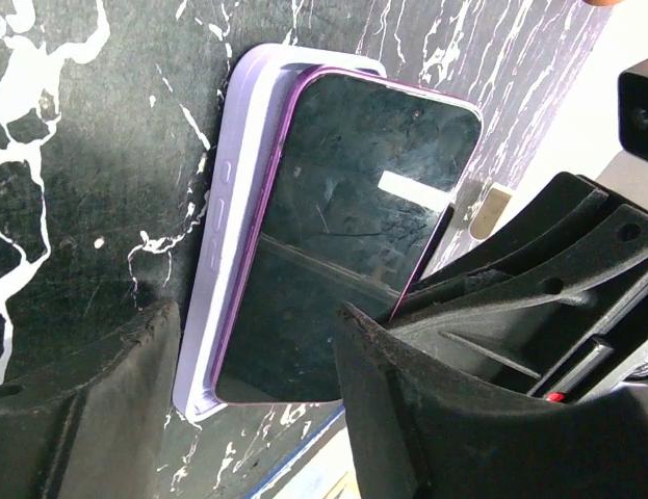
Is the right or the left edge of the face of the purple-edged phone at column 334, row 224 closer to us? left
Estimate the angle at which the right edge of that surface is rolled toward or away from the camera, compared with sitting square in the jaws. 14° away
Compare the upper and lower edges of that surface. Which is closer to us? upper
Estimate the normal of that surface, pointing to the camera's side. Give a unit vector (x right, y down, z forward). x=0.35, y=0.55, z=-0.76
